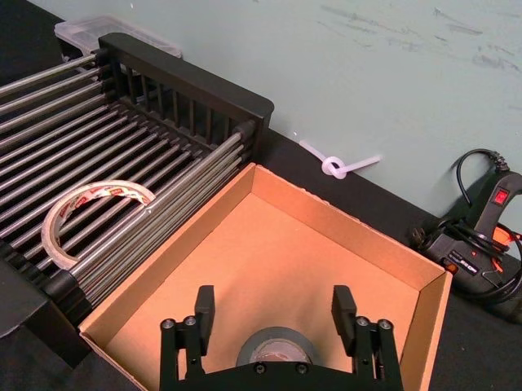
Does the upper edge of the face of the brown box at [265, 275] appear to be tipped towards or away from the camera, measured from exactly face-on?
away
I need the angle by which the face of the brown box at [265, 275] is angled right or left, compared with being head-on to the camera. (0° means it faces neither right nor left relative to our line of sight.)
right by 10°
